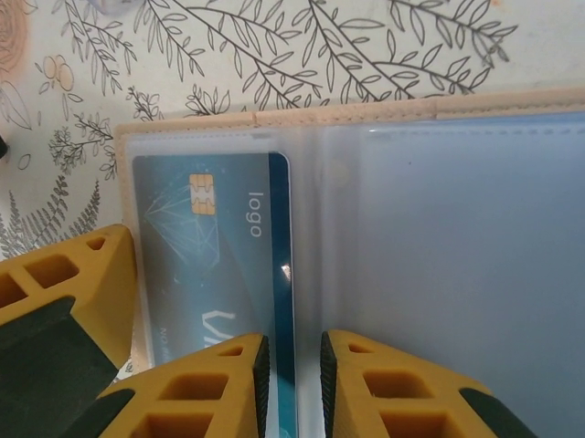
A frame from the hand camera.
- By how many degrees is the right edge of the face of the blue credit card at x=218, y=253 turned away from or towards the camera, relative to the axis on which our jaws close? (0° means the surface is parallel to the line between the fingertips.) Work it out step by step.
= Normal (right, down, forward): x=-0.45, y=0.18, z=-0.87
Line between the fingertips: x=1.00, y=-0.01, z=-0.01
Result: Towards by 27 degrees.
